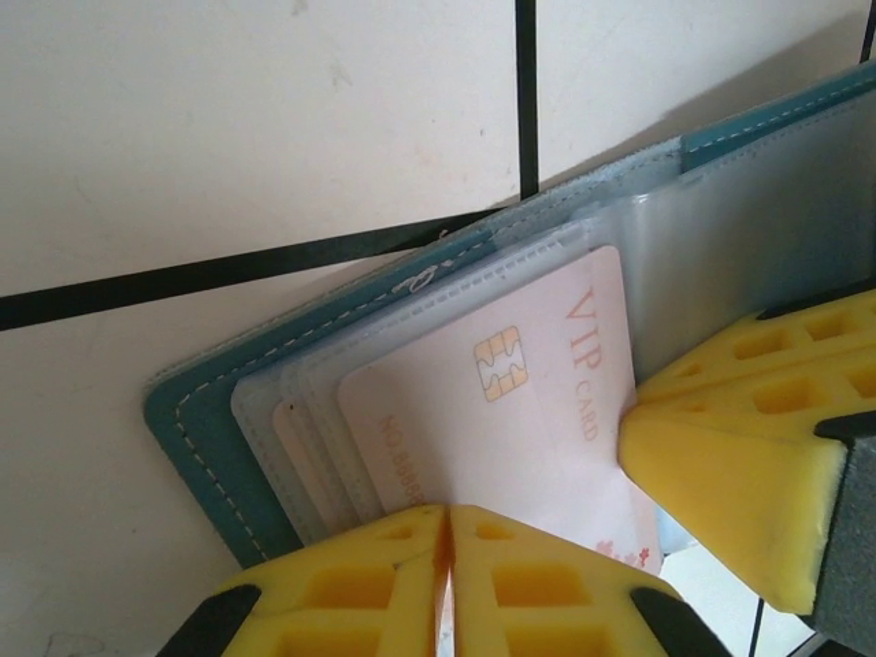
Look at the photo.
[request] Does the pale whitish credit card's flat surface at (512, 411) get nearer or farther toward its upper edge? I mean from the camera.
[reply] Nearer.
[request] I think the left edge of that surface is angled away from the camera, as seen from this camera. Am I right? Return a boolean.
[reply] False
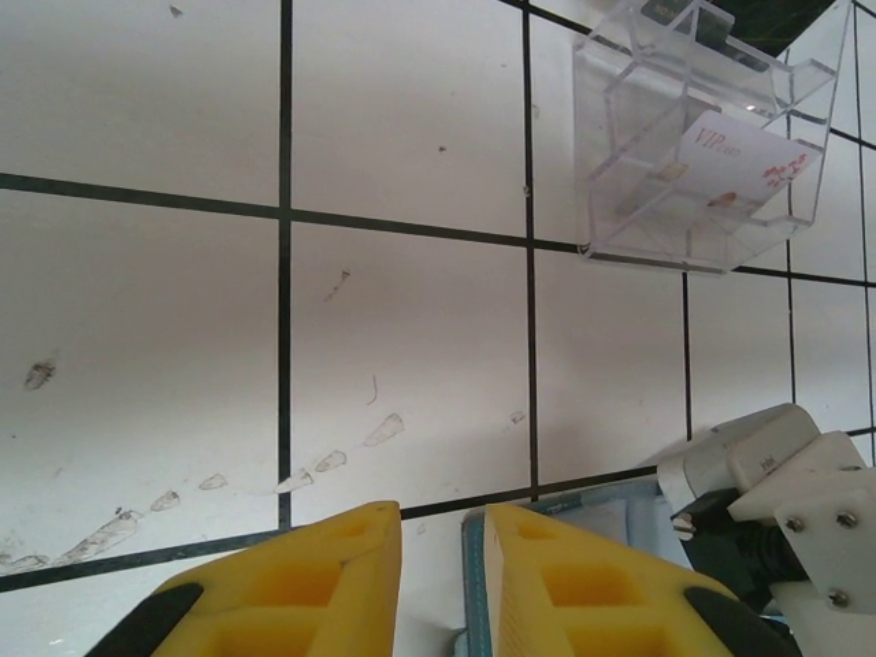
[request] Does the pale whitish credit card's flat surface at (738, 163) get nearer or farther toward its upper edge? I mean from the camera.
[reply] Nearer.
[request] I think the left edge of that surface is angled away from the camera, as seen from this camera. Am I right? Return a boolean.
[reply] False
